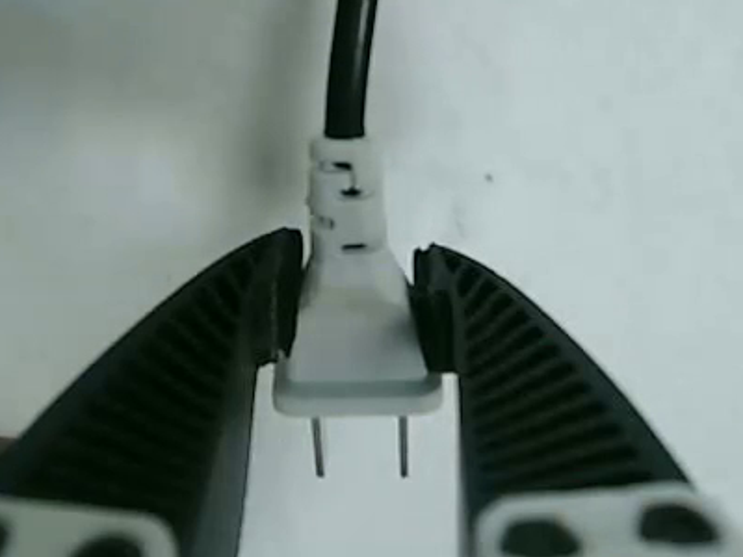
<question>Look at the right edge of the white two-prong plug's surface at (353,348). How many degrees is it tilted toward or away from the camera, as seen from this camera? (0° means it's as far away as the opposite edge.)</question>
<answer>3° toward</answer>
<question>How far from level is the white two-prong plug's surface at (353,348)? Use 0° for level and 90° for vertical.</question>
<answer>42°</answer>
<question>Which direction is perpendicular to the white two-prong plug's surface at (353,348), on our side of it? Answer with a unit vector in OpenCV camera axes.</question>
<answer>[-0.04, -0.08, -1.00]</answer>
